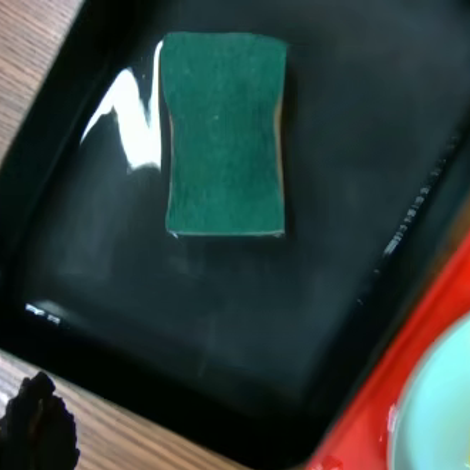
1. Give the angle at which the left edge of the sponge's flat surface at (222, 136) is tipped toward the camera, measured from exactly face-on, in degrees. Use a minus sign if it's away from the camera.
-5
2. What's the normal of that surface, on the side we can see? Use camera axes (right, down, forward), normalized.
[-0.06, 0.09, -0.99]
